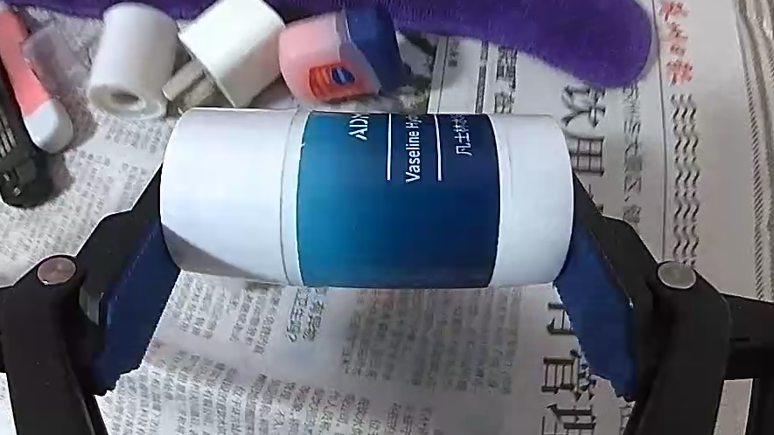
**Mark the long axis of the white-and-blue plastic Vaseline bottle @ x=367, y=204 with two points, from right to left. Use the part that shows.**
x=574, y=195 and x=160, y=194

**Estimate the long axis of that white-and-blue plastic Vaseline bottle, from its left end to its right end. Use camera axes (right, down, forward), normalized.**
[1.00, 0.00, 0.05]

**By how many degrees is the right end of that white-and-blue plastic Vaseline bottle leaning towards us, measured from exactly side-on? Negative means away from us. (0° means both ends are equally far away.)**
-1

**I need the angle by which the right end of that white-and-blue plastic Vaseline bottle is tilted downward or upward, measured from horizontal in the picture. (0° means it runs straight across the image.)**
0°

